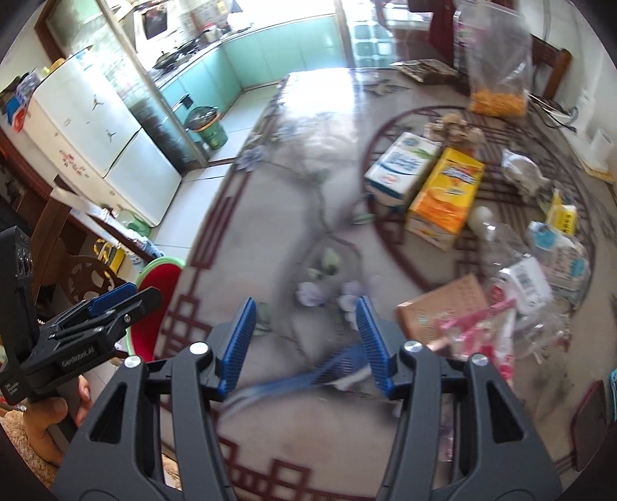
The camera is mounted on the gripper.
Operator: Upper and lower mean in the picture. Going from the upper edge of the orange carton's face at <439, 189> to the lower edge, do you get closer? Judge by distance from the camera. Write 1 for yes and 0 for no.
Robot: 1
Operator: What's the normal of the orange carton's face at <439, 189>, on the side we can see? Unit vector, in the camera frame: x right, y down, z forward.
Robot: [-0.23, -0.44, -0.87]
